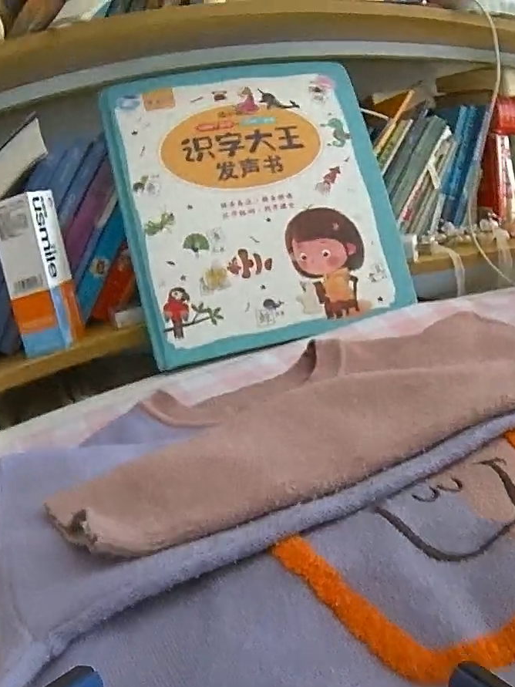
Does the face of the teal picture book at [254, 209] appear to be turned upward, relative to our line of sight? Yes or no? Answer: yes
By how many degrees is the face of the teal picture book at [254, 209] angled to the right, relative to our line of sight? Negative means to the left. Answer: 12
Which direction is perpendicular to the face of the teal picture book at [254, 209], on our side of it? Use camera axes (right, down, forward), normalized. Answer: [0.19, -0.14, -0.97]
